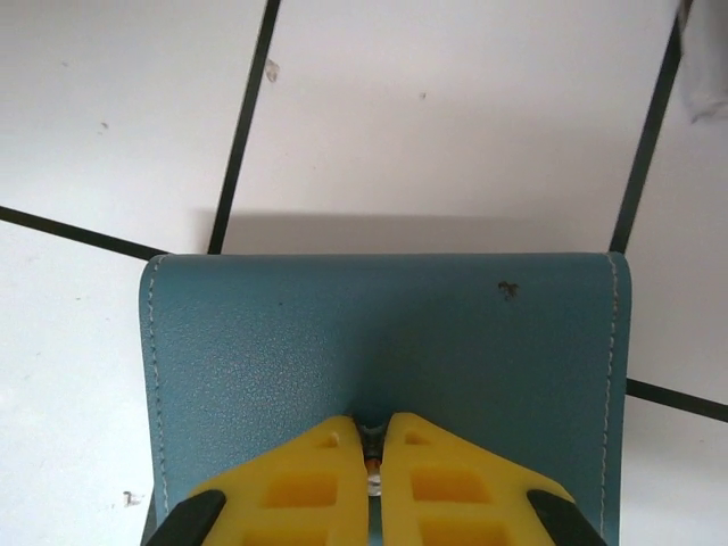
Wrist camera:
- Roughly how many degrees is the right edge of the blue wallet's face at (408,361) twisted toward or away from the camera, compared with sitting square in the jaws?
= 4° toward
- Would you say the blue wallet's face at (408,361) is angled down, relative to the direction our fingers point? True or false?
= false
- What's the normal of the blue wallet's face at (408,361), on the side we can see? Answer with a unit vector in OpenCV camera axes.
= (-0.09, 0.05, -0.99)
